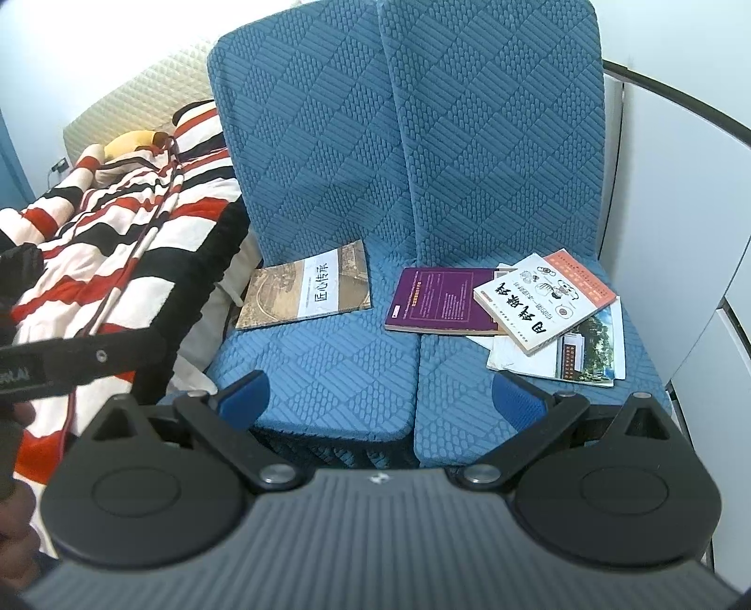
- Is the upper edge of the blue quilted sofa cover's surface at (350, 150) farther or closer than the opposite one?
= closer
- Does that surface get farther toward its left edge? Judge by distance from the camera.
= yes
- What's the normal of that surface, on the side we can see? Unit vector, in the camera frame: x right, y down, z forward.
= x=-0.23, y=0.64, z=-0.73
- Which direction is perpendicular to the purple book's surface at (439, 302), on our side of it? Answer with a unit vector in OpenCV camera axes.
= x=-0.22, y=-0.68, z=-0.70
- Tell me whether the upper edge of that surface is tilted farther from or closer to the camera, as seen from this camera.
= farther from the camera
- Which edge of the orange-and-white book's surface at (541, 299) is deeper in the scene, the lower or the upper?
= the upper edge
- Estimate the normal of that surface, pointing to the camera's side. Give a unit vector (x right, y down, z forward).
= x=-0.16, y=-0.68, z=-0.72
